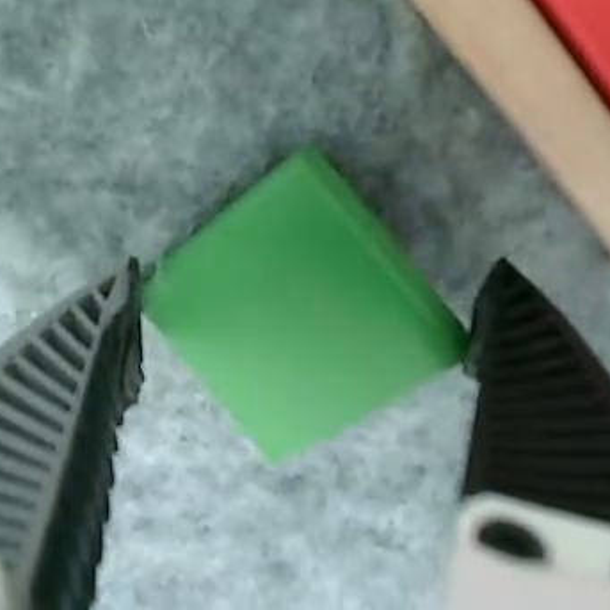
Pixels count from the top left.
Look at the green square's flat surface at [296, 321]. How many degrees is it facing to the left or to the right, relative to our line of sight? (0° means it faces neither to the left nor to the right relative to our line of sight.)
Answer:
Left by 3°.
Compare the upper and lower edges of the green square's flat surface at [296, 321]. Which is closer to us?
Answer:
Upper.
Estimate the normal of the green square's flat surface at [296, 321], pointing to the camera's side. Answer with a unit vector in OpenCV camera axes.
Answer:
[-0.03, 0.58, -0.81]
